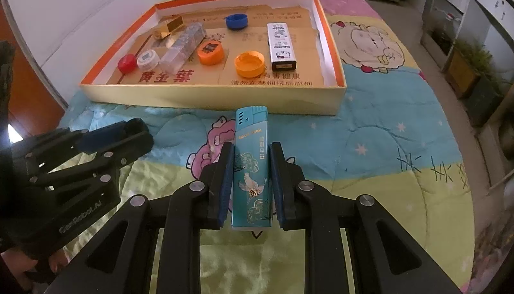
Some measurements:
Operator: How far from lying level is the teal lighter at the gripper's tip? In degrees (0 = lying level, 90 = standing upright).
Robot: 8 degrees
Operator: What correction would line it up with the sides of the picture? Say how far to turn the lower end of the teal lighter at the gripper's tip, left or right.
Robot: turn it right by 1 degree
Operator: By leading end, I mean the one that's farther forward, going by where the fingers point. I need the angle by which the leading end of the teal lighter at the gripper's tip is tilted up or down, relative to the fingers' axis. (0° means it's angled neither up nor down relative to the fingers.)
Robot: up by 41 degrees
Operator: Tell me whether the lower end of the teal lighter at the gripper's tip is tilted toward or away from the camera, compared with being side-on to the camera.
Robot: toward
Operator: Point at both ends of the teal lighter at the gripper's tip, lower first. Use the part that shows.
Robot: x=249, y=230 and x=251, y=106
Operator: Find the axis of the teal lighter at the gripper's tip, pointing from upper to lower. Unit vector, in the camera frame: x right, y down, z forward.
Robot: (-0.01, 0.94, -0.33)
